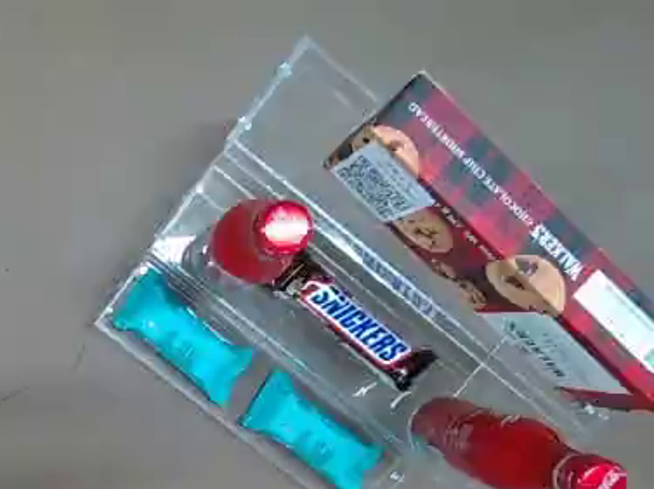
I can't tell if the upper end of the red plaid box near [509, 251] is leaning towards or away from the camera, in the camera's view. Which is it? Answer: towards
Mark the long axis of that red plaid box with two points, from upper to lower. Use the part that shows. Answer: [378, 110] and [653, 408]
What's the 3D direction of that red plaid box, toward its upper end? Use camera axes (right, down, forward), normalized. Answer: [-0.68, -0.72, -0.15]
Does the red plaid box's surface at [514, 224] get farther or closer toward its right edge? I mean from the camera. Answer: farther
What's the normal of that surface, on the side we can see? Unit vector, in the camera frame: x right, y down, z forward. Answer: [0.29, -0.12, -0.95]
